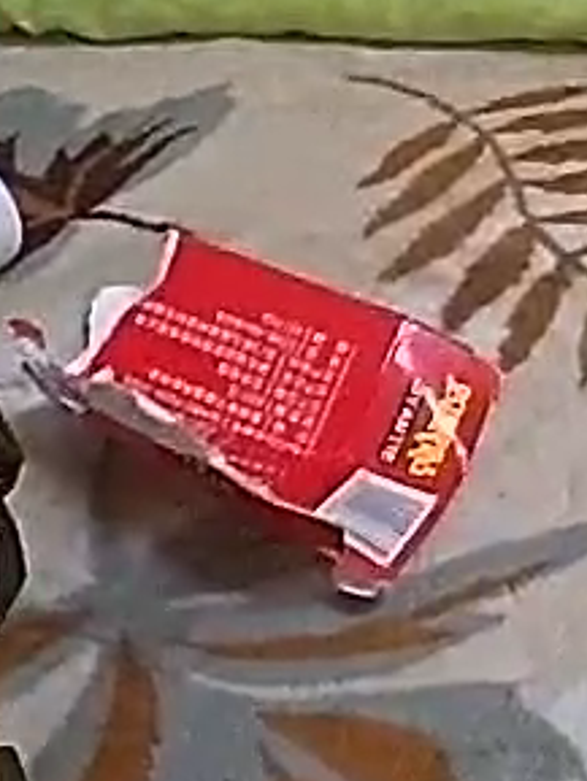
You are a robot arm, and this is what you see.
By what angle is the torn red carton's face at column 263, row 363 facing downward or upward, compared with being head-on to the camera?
25° upward

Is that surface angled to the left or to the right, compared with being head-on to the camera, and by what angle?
8° to the left

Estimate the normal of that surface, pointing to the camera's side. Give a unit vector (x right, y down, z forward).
x=-0.11, y=-0.40, z=-0.91

